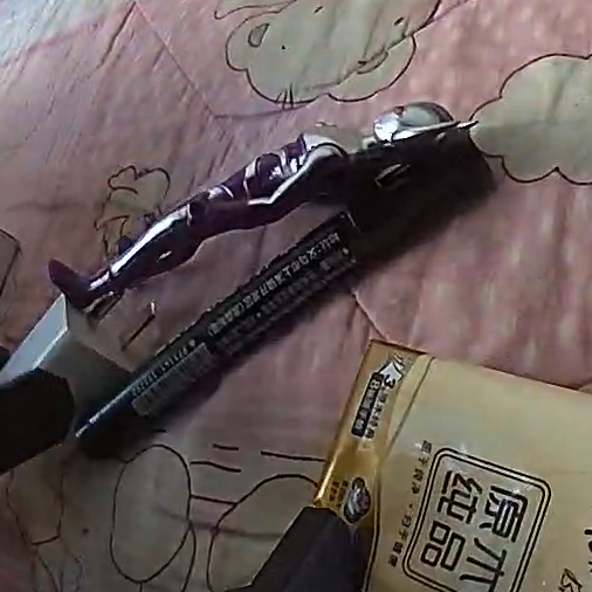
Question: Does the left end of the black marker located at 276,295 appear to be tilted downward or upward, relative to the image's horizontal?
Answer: down

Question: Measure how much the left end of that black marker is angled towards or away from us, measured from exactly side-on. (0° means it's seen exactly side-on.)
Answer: away by 21°

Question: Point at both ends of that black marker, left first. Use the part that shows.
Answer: 86,454 and 479,149

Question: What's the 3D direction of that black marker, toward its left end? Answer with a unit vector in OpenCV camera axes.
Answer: x=-0.77, y=0.57, z=0.30

